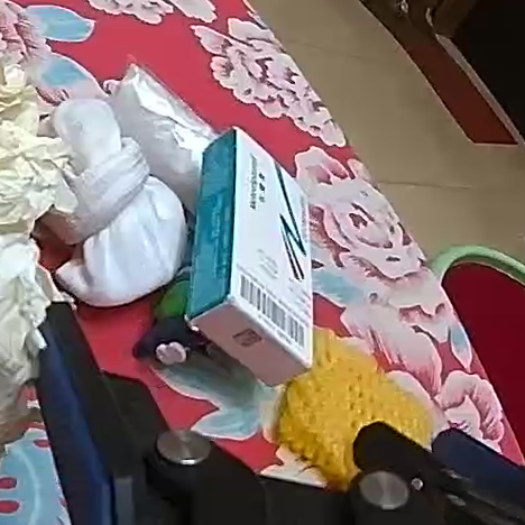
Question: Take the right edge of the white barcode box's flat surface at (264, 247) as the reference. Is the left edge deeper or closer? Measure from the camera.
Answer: closer

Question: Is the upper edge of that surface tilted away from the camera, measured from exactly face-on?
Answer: yep

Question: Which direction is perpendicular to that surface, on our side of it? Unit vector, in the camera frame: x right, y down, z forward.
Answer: [0.79, -0.40, -0.46]

